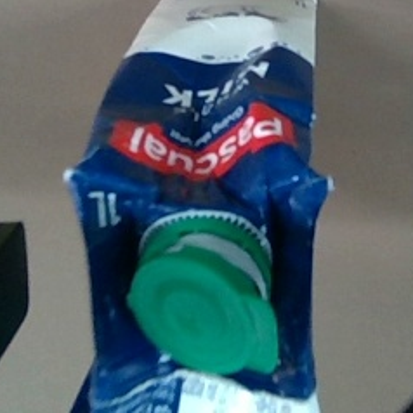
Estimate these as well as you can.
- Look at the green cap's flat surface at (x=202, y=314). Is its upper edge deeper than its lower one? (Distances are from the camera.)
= no
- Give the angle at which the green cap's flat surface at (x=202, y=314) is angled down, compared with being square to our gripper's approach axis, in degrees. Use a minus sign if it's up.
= 10
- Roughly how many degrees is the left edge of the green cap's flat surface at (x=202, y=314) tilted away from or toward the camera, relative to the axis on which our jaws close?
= away from the camera by 18 degrees
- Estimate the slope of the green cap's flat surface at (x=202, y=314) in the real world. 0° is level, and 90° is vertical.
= 17 degrees
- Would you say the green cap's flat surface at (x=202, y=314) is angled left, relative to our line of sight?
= yes
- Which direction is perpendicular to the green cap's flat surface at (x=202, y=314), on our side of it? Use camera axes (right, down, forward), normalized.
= (-0.38, 0.53, -0.75)
